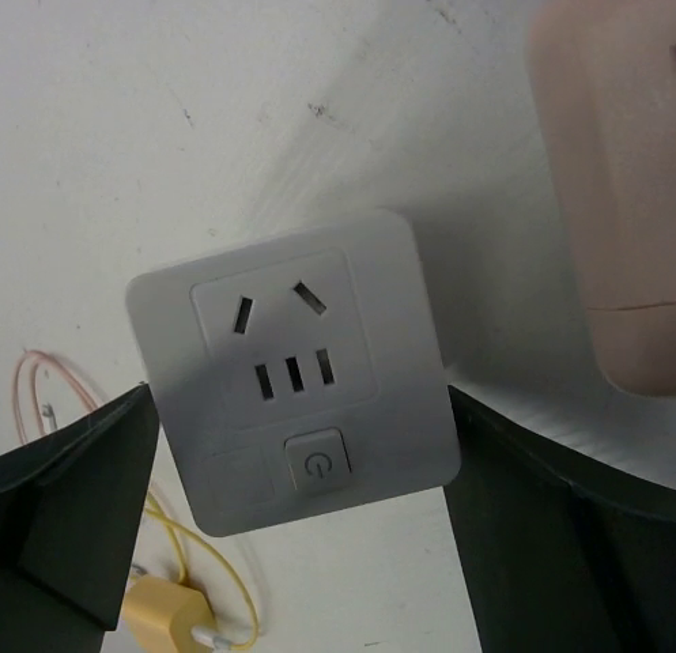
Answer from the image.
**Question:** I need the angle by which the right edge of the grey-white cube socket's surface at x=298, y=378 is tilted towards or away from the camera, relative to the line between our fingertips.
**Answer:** 0°

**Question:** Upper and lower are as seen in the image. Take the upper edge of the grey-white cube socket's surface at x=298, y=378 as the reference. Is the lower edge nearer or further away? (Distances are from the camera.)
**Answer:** Further away

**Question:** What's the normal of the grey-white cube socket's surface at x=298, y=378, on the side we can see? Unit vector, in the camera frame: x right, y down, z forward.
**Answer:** x=0.06, y=0.14, z=-0.99

